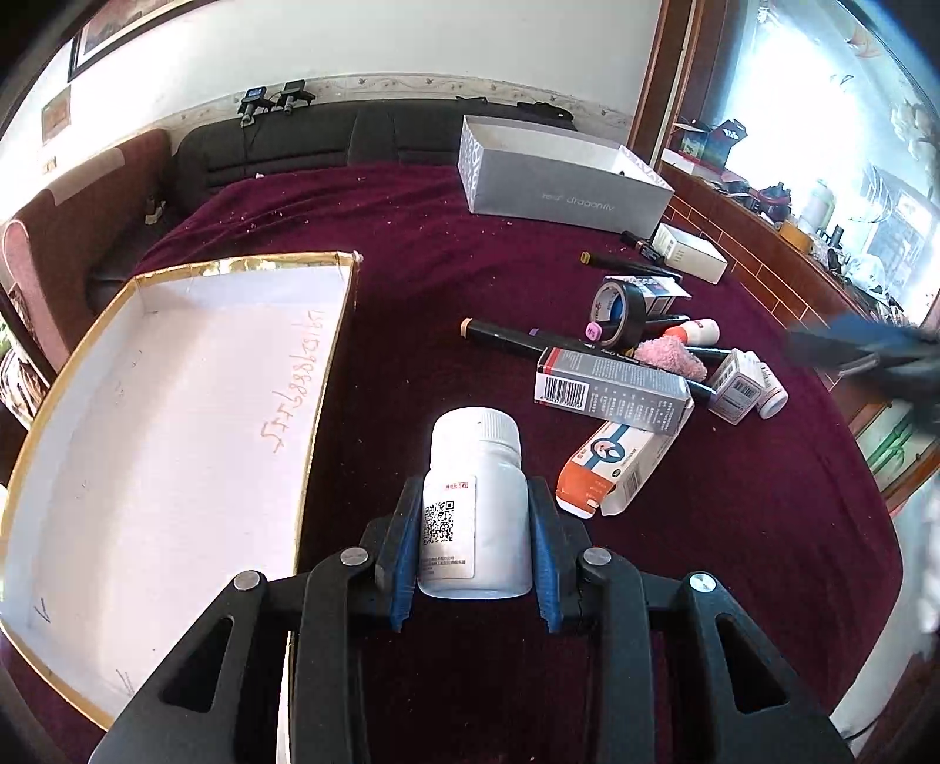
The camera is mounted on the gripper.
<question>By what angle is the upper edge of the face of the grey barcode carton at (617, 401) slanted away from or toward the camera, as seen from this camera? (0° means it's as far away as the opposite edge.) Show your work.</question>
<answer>Normal (right, down, forward): [-0.36, 0.54, -0.76]
Result: 36° toward</answer>
